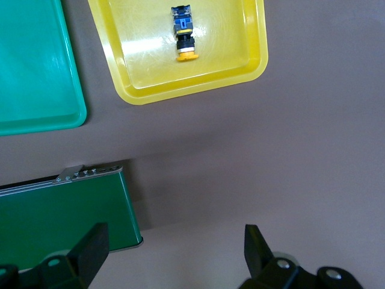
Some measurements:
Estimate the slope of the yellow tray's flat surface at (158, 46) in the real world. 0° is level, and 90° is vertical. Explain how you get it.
Normal (right, down, forward): x=0.12, y=0.30, z=-0.94
Up: x=0.12, y=0.31, z=-0.94
Result: 0 deg.
